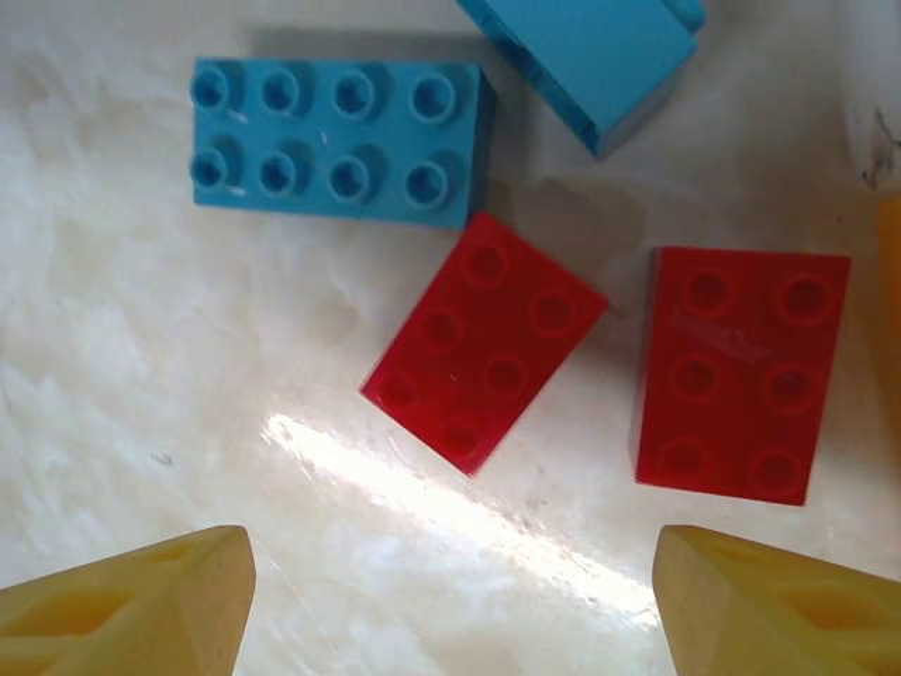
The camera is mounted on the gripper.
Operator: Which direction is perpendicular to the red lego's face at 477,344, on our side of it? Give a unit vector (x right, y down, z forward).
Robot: (-0.22, 0.14, -0.96)
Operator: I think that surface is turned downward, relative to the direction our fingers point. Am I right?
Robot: no
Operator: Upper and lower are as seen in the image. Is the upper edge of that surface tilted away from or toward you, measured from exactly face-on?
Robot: toward
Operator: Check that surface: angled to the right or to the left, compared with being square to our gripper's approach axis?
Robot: left
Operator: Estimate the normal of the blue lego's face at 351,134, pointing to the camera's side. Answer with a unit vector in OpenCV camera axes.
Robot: (-0.24, 0.15, -0.96)
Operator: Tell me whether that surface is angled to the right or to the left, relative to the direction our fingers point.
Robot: left
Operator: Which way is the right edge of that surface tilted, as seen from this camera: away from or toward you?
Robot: toward
